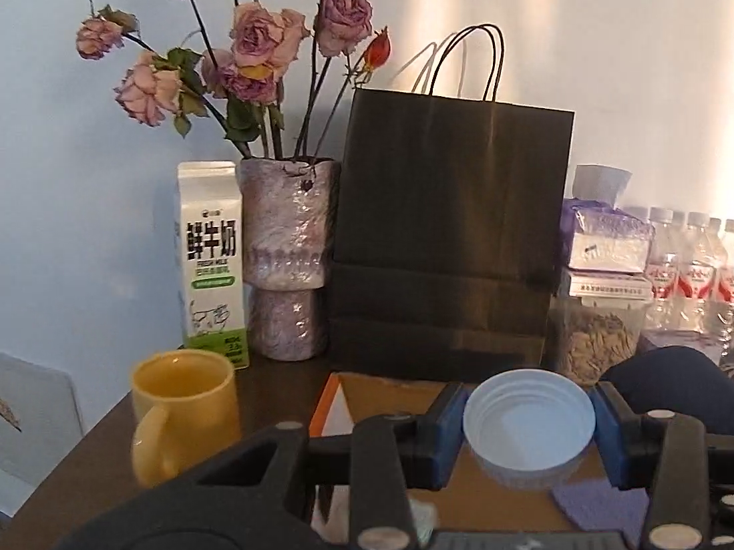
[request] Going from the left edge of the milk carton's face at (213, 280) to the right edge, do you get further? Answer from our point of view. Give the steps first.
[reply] Normal (right, down, forward): (0.48, 0.23, -0.85)
Result: yes
